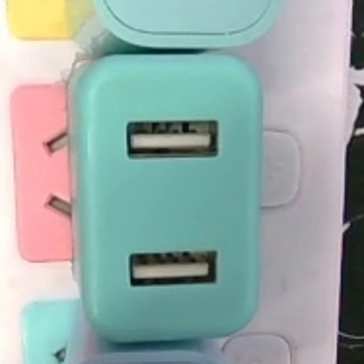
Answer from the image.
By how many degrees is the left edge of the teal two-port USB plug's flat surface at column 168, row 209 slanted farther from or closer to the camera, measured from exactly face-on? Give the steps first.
Normal (right, down, forward): x=0.13, y=0.12, z=-0.98
Result: 7 degrees closer.
